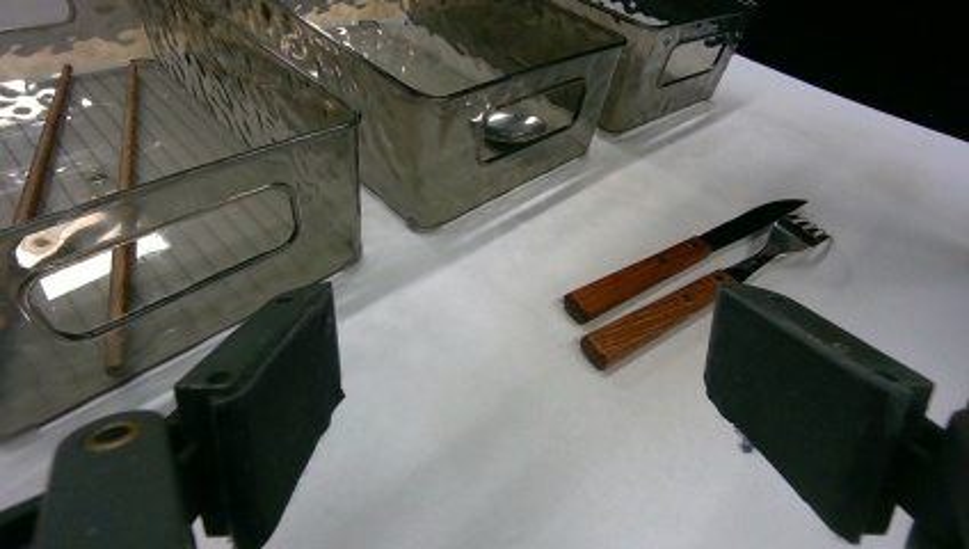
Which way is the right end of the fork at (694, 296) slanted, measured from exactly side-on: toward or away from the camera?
away
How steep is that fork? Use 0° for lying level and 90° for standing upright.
0 deg
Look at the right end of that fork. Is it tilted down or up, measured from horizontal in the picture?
up
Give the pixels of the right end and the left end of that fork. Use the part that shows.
(817, 223) and (587, 358)
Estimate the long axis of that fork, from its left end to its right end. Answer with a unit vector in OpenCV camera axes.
[0.82, -0.34, 0.47]
